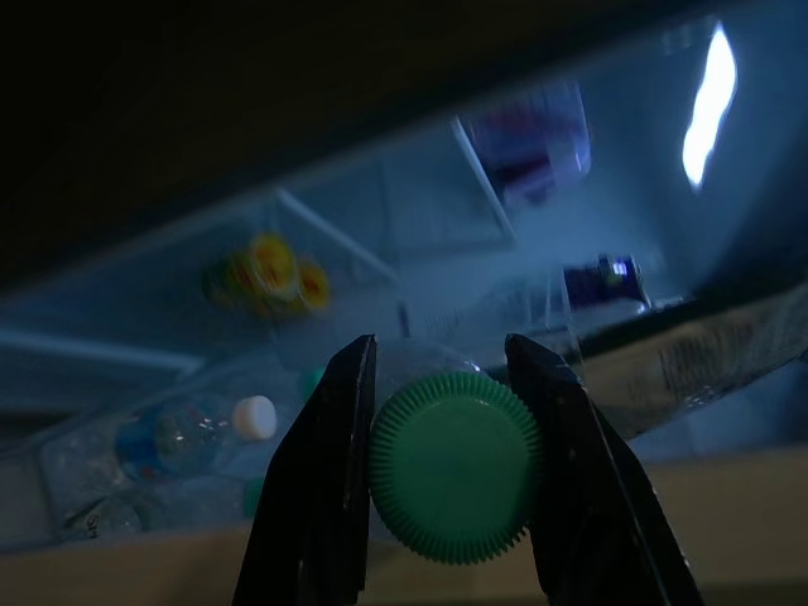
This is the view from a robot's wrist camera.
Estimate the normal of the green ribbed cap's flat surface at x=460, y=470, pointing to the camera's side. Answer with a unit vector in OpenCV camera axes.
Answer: x=-0.07, y=-0.06, z=-1.00
